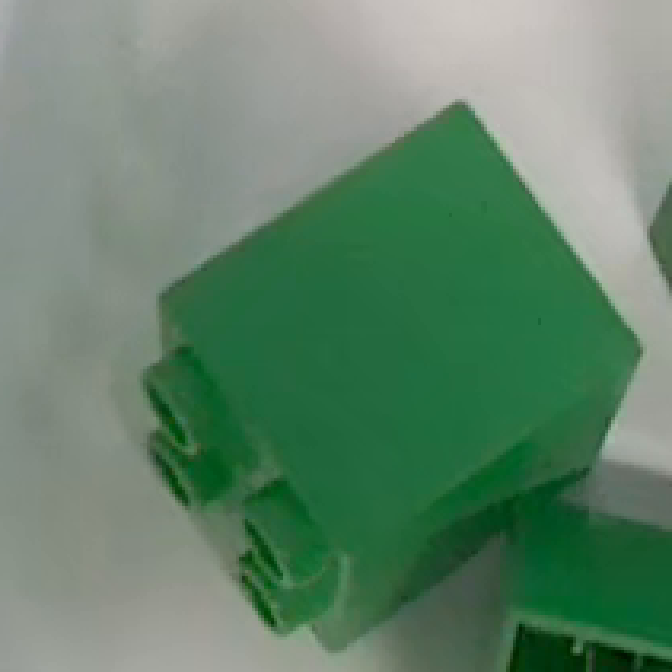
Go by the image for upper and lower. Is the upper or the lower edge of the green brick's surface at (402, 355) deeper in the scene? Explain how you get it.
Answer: Normal (right, down, forward): x=0.06, y=-0.35, z=-0.93
Result: Upper
